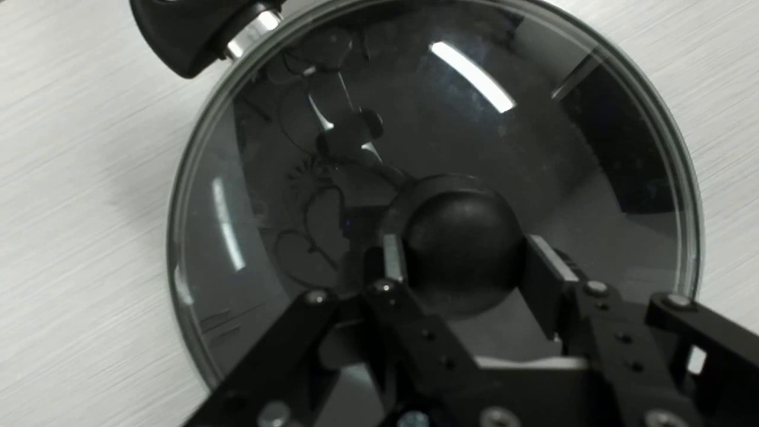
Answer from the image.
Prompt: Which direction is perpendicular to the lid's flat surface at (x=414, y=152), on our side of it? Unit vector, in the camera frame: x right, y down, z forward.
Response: x=0.03, y=0.03, z=-1.00

